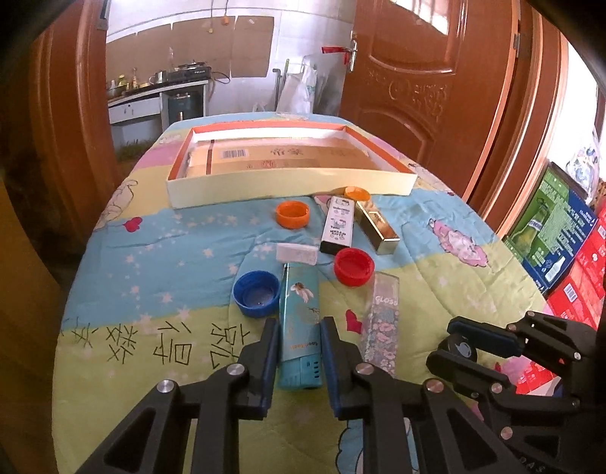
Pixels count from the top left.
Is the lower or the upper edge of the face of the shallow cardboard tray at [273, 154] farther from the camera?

The upper edge

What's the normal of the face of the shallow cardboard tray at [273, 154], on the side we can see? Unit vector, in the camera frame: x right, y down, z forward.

[0.12, -0.76, -0.64]

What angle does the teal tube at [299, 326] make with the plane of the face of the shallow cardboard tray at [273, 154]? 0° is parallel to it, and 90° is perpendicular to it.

6 degrees

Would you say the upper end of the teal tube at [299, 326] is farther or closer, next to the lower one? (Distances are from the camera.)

Farther

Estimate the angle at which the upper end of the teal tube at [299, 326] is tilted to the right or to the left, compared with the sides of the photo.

0 degrees

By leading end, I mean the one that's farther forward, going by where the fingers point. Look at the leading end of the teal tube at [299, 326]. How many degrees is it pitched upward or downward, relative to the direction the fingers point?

37 degrees upward

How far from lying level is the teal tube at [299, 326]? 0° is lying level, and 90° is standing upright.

5 degrees

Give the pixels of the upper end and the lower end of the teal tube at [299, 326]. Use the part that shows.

[299, 262] and [300, 390]

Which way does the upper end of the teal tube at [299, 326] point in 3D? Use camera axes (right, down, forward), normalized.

[-0.01, -0.72, 0.70]

